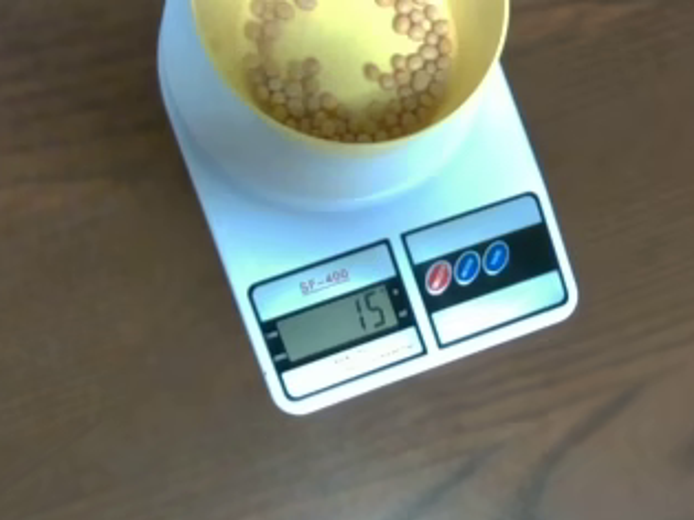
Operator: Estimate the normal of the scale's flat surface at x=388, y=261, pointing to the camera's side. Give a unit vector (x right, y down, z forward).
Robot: [0.07, -0.13, -0.99]
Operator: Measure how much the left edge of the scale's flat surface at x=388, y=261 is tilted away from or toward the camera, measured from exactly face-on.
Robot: toward by 7 degrees
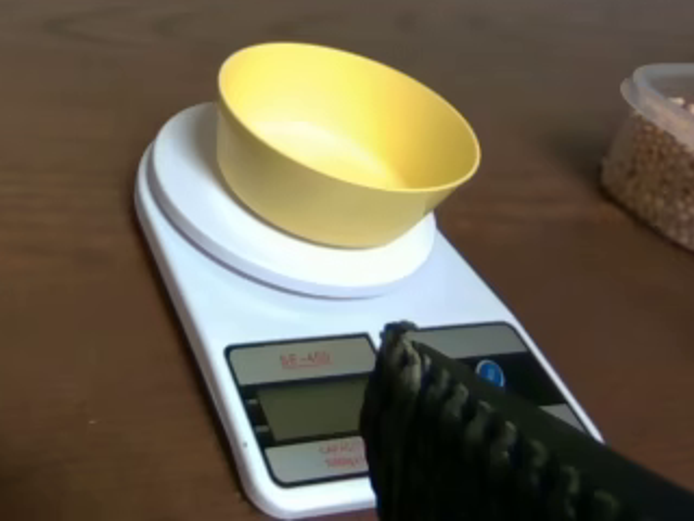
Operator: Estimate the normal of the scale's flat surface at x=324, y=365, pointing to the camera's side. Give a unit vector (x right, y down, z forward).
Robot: [0.43, -0.61, -0.67]
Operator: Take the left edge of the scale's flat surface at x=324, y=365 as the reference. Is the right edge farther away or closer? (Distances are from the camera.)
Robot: farther away
